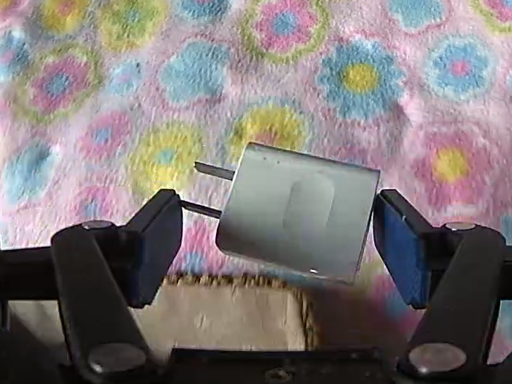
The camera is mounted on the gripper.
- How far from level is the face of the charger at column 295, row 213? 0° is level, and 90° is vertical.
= 15°
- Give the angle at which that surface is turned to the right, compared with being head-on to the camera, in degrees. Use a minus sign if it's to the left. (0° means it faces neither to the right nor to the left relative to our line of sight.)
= -7
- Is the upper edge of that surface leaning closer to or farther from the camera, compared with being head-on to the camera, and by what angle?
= 7° farther
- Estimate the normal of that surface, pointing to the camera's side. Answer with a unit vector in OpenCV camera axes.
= [-0.19, -0.17, -0.97]
